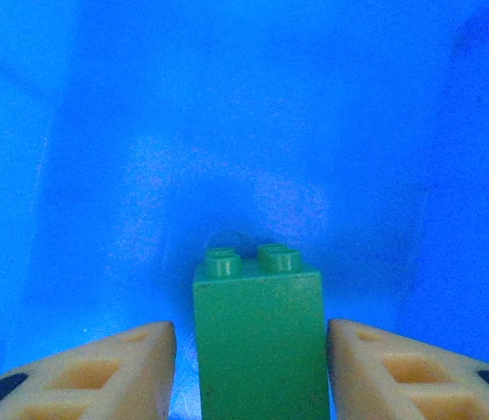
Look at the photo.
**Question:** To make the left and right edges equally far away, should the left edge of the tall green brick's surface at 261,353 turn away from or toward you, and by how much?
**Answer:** turn it 6° away from me

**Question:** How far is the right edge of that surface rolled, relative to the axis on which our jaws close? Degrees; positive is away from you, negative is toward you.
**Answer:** 4

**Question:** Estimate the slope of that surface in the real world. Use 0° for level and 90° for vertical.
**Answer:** 3°

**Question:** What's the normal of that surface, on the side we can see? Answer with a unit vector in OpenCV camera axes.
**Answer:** (0.05, -0.01, -1.00)

